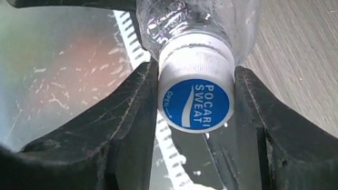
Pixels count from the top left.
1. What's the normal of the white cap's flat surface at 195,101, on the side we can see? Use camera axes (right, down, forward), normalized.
[-0.13, 0.45, -0.89]
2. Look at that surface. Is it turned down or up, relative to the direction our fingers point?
Up.
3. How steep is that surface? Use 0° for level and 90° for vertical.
39°.
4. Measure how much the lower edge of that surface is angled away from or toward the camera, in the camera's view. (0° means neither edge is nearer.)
Away from the camera by 28°.
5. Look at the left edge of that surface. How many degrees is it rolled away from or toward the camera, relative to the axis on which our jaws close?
Away from the camera by 3°.
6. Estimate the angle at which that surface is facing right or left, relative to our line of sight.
Left by 4°.
